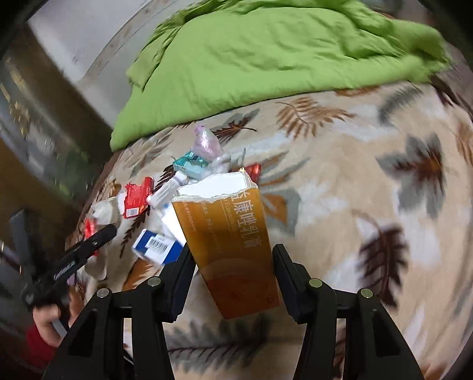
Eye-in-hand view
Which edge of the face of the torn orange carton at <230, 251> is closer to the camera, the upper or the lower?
The upper edge

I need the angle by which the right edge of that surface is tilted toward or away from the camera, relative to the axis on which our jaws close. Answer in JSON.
{"direction": "away", "degrees": 3}

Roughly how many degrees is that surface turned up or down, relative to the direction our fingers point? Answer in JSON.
{"direction": "down", "degrees": 1}

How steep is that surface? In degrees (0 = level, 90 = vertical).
59°

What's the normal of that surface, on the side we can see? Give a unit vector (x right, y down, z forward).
(0.06, 0.23, -0.97)

